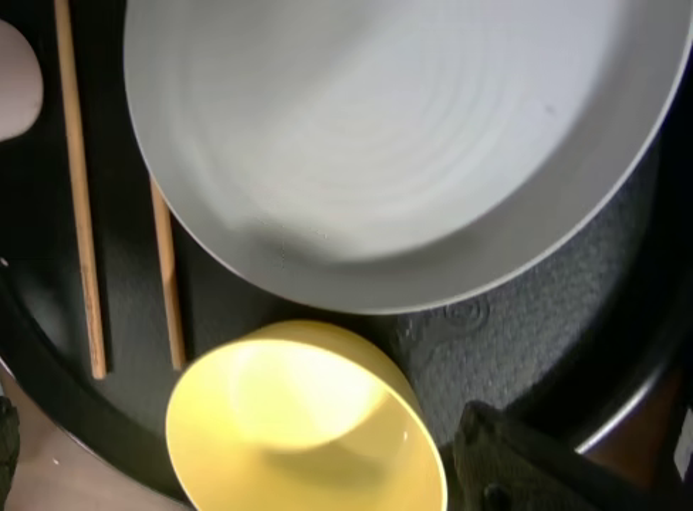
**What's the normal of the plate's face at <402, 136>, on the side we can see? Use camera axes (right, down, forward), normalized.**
x=-0.17, y=0.29, z=-0.94

